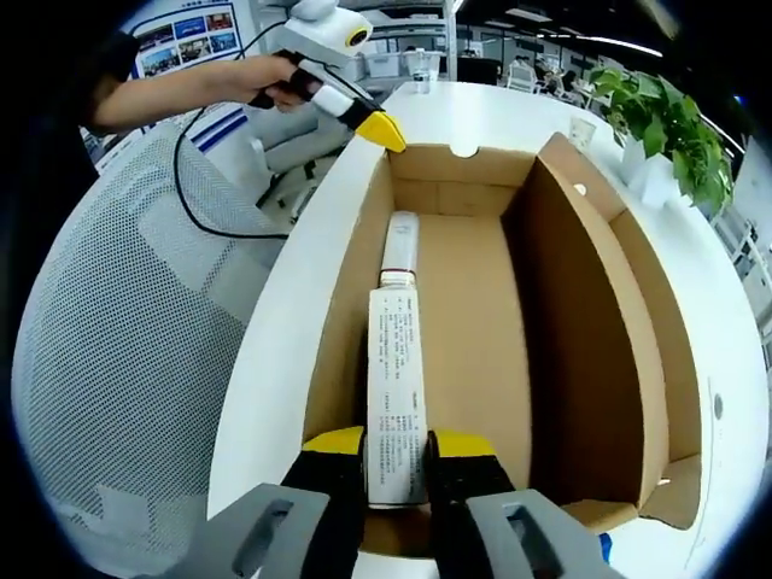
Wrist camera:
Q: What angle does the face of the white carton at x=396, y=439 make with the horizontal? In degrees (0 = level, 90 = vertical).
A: 6°
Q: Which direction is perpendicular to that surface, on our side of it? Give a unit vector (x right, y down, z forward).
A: (-0.02, -0.60, -0.80)
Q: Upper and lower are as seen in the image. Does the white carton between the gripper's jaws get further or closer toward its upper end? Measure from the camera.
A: further
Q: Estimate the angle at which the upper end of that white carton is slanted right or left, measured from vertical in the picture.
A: left by 1°
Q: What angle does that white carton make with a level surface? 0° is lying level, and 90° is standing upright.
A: 1°
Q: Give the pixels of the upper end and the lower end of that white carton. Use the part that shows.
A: x=394, y=287 and x=397, y=507
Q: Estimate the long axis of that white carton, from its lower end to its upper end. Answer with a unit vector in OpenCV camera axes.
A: (0.01, -0.81, 0.59)
